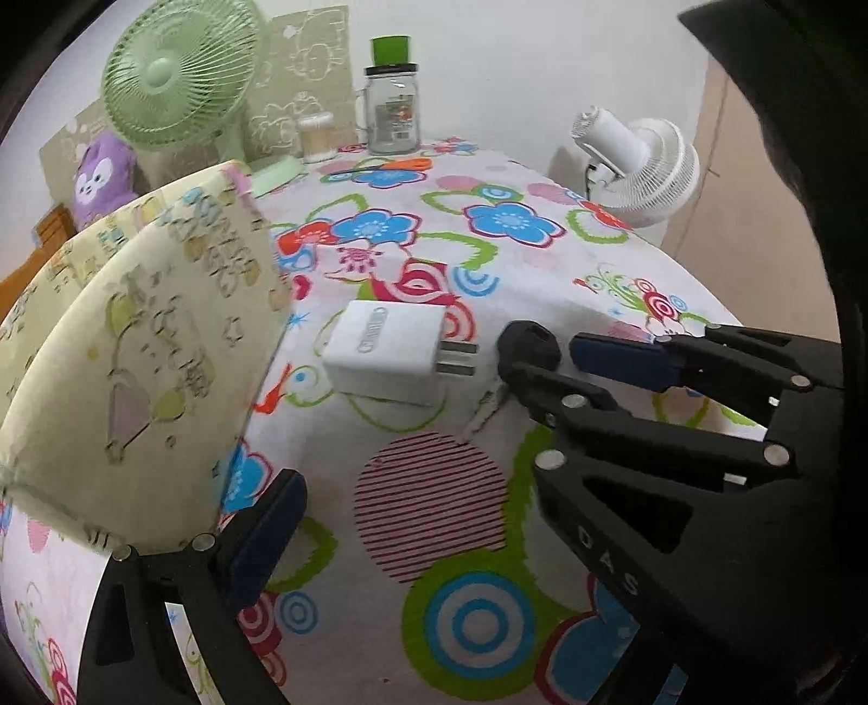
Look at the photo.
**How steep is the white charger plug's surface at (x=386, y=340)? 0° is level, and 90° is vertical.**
2°

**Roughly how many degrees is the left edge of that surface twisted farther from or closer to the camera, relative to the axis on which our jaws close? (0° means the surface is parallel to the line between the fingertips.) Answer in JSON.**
{"direction": "farther", "degrees": 2}

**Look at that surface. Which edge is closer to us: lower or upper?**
the lower edge

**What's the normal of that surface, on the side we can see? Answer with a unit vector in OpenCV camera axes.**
x=-0.03, y=-0.64, z=-0.77

